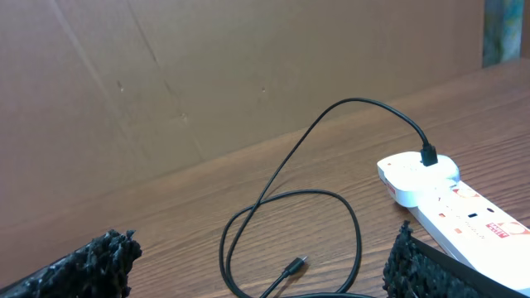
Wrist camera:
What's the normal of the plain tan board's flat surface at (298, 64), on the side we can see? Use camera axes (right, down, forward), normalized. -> [0.03, 0.42, -0.91]
